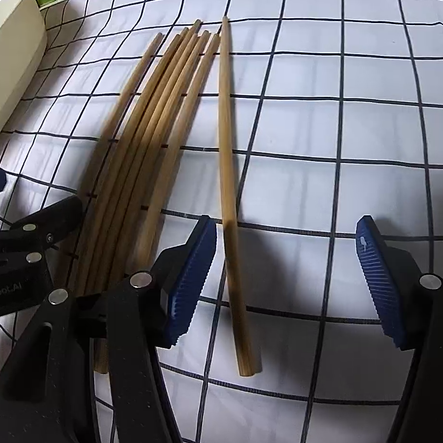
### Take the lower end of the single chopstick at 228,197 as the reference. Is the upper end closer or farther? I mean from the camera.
Farther.

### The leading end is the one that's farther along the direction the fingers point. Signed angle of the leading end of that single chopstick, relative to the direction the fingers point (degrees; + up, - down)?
45

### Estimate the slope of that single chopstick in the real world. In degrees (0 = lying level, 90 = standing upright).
0°.

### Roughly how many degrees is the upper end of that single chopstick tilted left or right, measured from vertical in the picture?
3° left.

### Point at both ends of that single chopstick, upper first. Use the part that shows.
226,16 and 246,376

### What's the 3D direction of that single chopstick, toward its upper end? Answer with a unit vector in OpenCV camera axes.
[-0.04, -0.95, 0.31]

